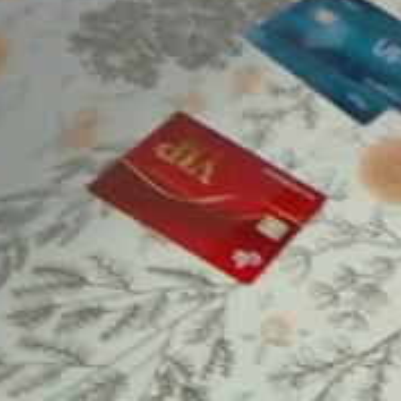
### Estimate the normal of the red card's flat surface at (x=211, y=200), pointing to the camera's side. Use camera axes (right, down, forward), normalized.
[0.04, -0.58, -0.82]

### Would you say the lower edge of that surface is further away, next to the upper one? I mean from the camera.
no

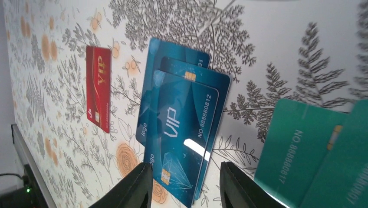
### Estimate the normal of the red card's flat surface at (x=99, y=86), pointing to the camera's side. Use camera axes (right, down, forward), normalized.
[-0.65, 0.12, -0.75]

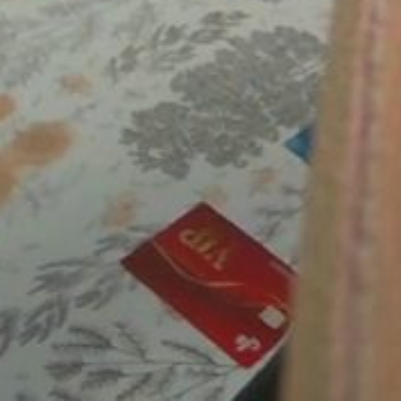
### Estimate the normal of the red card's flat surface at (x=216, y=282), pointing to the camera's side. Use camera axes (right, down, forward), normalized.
[0.04, -0.69, -0.72]

